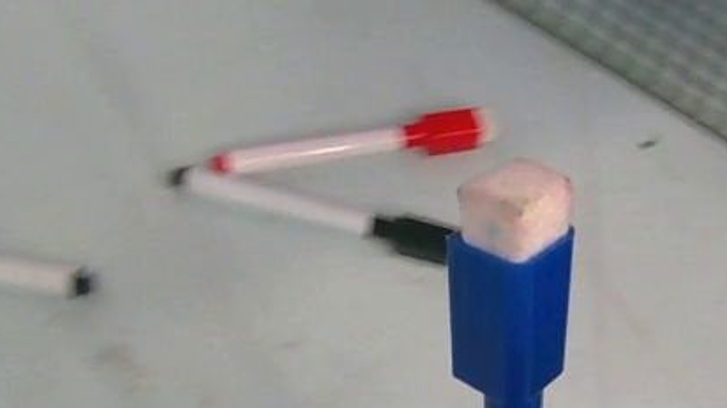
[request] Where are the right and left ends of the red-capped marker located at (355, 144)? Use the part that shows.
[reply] (495, 124) and (209, 167)
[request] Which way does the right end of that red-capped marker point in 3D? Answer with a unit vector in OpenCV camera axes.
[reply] (0.97, -0.19, 0.18)
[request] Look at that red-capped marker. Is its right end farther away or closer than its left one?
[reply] farther away
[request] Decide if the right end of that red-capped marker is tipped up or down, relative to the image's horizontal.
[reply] up
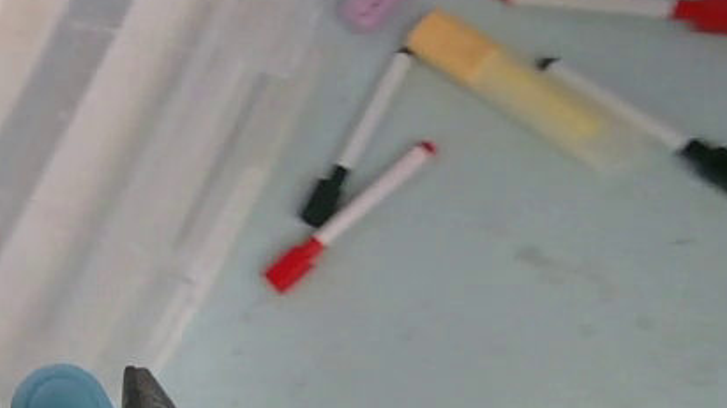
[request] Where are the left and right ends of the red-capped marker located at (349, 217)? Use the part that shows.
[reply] (270, 284) and (433, 144)
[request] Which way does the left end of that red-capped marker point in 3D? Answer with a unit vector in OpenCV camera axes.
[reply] (-0.74, 0.67, -0.12)
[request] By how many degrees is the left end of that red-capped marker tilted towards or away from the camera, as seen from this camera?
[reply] towards by 6°
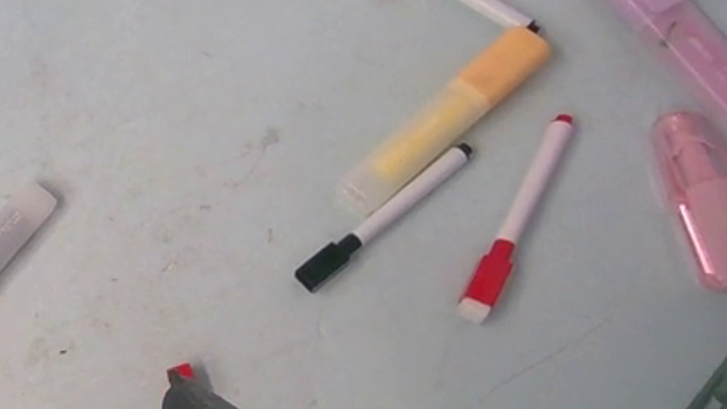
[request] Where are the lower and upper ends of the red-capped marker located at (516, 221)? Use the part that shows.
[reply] (469, 320) and (568, 115)
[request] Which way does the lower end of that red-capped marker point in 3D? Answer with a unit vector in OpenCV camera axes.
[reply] (-0.37, 0.81, -0.45)
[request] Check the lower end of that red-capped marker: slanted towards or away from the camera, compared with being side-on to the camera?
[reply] towards
